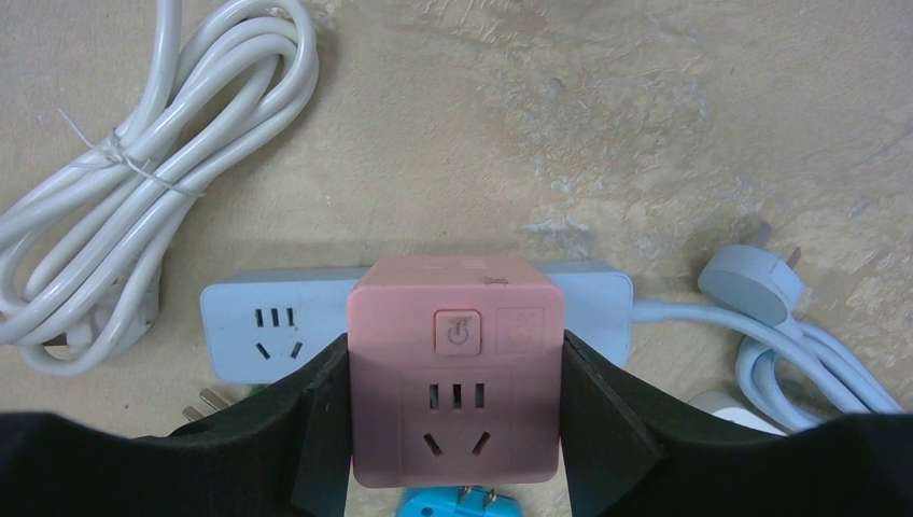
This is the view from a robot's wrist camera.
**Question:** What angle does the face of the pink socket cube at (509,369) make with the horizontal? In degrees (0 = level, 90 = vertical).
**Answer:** 7 degrees

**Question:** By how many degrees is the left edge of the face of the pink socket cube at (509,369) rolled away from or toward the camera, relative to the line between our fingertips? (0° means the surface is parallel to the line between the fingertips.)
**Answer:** Toward the camera by 3 degrees

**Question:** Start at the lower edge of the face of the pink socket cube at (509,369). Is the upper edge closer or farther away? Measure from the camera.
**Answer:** Closer

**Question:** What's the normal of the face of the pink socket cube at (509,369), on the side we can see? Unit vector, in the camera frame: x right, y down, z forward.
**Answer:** x=0.04, y=0.11, z=-0.99

